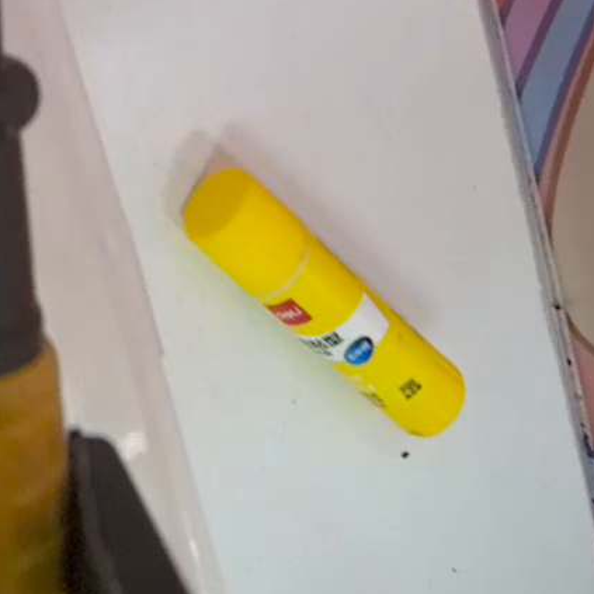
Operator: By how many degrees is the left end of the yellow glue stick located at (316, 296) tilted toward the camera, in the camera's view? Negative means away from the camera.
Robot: 38
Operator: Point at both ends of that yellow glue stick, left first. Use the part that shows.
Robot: (197, 187) and (454, 423)
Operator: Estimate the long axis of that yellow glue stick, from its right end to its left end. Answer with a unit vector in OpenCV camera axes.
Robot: (-0.62, -0.52, -0.59)
